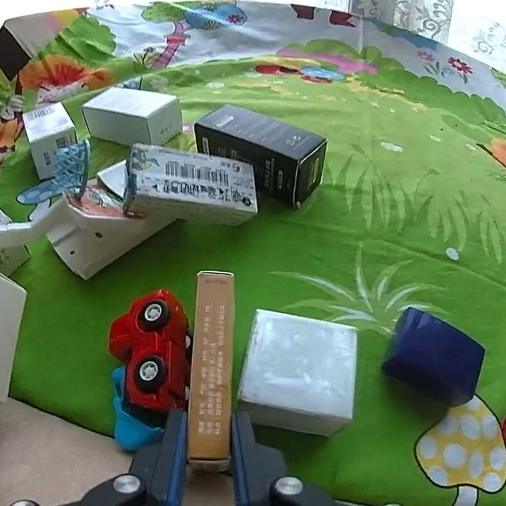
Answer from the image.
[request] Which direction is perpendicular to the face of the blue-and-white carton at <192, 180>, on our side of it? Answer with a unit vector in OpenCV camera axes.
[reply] x=0.53, y=-0.28, z=-0.80
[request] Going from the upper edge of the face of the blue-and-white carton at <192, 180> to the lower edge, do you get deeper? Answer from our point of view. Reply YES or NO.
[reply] NO
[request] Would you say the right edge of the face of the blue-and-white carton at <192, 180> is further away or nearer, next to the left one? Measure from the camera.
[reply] further away
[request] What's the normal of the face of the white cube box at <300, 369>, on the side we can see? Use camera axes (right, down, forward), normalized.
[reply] x=0.06, y=-0.65, z=-0.76
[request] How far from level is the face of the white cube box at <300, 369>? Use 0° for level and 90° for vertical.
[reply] 2°
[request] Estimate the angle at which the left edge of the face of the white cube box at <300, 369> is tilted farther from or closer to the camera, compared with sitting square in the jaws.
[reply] 3° farther
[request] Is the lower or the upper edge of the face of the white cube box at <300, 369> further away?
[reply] upper
